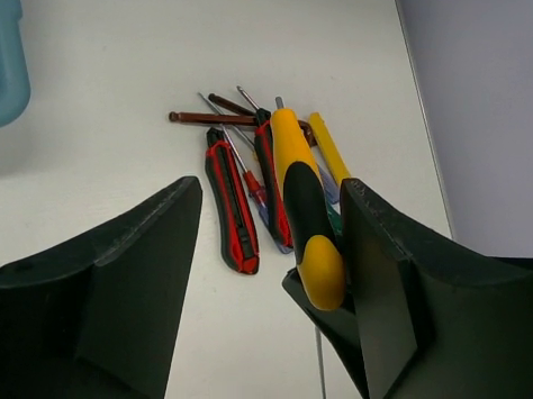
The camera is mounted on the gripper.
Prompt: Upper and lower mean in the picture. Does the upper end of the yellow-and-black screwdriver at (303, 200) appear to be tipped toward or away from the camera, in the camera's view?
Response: away

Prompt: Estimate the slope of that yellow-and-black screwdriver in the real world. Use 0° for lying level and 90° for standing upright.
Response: 28 degrees

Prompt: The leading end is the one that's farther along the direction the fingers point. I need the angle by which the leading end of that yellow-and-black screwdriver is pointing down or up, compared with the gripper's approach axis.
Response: 4 degrees down

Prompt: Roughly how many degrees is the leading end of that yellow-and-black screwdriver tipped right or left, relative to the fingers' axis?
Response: 10 degrees left

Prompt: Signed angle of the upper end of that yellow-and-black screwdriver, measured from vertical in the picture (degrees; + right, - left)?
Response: -13

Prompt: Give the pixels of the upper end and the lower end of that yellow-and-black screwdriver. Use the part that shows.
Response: (279, 97) and (330, 310)

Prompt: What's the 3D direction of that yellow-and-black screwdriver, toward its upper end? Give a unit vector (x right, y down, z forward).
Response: (-0.14, -0.80, 0.58)

